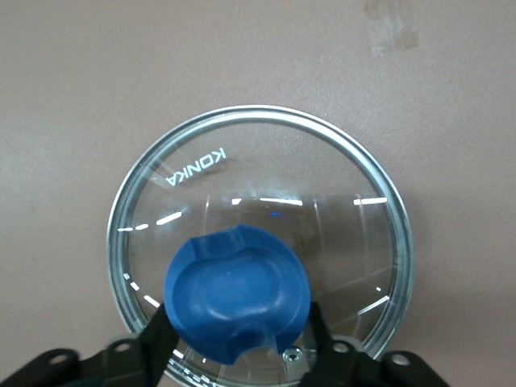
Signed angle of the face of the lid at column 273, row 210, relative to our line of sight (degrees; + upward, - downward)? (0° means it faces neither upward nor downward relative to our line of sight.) -7
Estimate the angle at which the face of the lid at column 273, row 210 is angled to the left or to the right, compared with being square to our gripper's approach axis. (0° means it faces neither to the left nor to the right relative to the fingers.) left by 7 degrees
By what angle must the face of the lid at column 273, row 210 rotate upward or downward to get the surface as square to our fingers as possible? turn it down by 1 degree
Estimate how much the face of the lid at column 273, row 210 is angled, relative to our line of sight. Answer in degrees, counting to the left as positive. 5
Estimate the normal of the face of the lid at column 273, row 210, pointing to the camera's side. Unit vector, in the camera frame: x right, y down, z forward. [-0.13, 0.07, -0.99]
